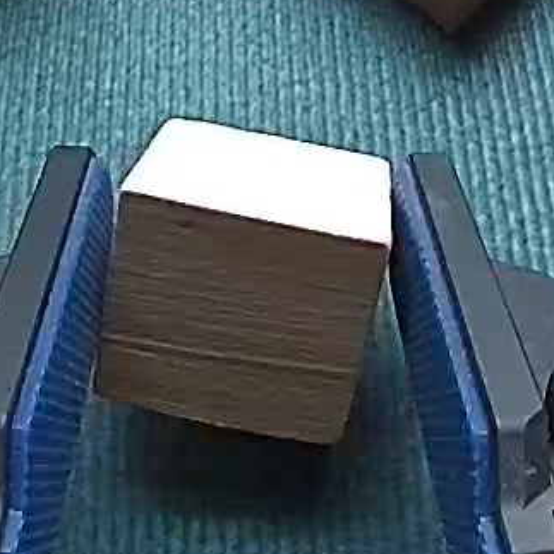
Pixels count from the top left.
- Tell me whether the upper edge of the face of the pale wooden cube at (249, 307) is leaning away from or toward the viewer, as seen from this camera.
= toward
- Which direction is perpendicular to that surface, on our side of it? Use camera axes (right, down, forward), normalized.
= [-0.13, 0.51, -0.85]
